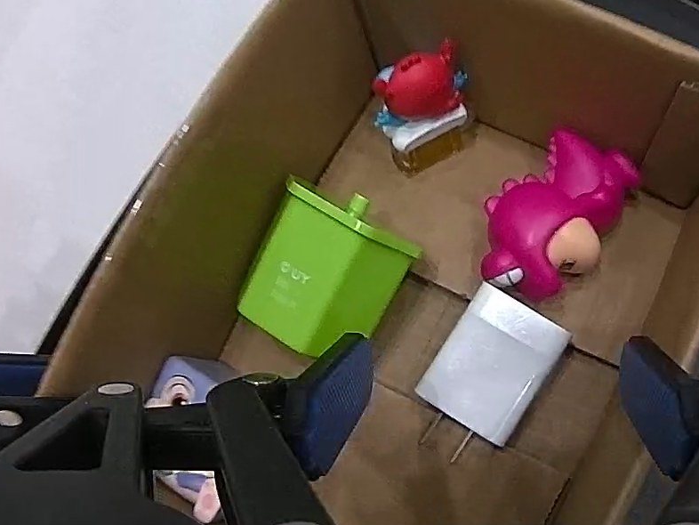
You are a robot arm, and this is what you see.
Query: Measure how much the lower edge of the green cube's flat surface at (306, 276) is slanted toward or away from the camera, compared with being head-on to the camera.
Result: 1 degree away
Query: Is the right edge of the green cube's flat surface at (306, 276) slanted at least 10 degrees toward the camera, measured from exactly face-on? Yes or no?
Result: yes
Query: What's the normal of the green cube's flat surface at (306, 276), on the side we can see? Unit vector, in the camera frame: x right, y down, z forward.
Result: x=-0.35, y=0.00, z=-0.94
